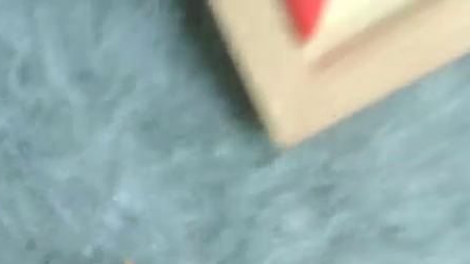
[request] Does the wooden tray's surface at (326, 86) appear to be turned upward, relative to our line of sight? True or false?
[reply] False.
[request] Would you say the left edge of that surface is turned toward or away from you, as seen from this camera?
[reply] Toward me.
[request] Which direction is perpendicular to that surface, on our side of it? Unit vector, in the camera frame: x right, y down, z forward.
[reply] x=0.12, y=0.34, z=-0.93
